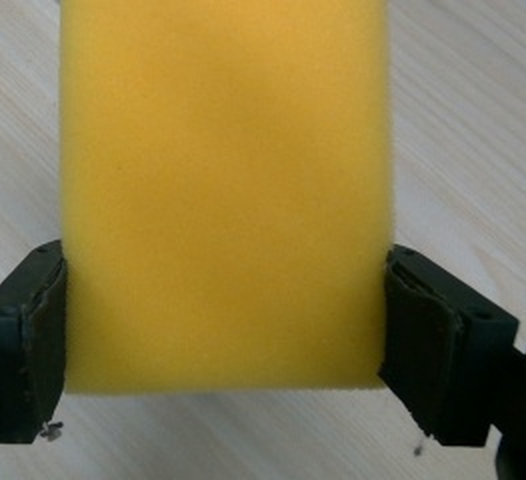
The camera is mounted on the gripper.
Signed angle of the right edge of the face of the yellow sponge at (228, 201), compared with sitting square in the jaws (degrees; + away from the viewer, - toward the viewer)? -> -1
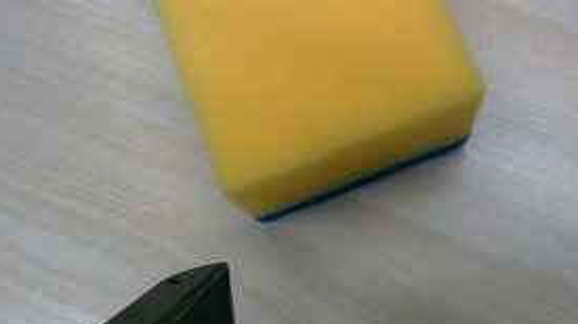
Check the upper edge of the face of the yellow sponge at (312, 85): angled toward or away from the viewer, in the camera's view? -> Away from the viewer.
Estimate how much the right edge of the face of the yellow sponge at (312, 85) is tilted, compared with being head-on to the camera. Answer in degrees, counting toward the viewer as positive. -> 11
